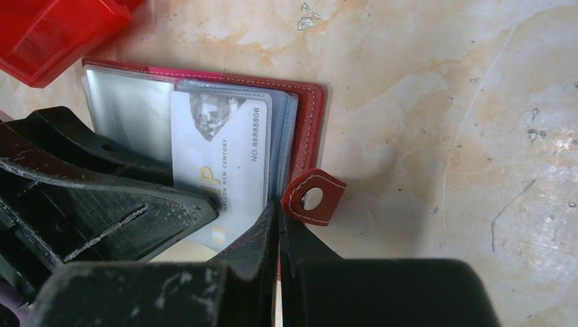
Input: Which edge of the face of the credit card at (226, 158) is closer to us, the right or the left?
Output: The right edge.
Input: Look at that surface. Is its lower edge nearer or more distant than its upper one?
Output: More distant.
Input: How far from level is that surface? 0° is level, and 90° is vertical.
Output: 10°.
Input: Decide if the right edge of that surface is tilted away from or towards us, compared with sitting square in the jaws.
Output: Towards us.
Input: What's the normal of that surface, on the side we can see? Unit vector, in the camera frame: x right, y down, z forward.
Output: (-0.37, 0.24, -0.90)
